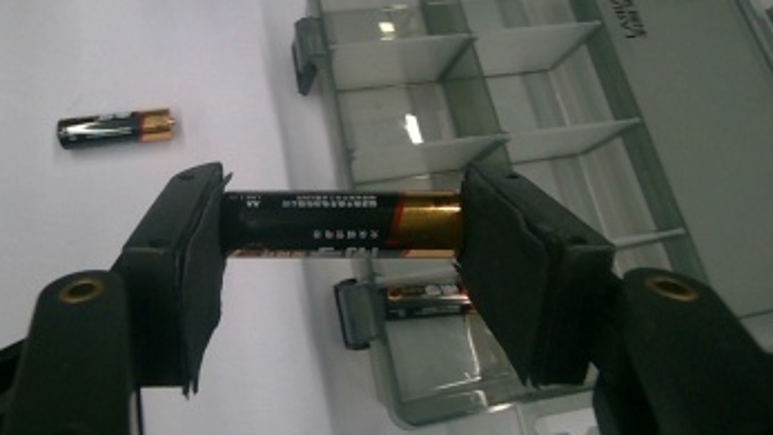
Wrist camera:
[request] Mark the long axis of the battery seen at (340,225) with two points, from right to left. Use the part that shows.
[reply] (462,227) and (222,224)
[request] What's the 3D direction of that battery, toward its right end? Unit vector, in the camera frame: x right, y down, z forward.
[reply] x=0.98, y=0.00, z=0.19
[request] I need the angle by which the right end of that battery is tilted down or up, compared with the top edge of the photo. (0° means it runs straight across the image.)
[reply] Down by 1 degree.
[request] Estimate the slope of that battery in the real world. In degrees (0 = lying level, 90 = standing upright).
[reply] 4 degrees.
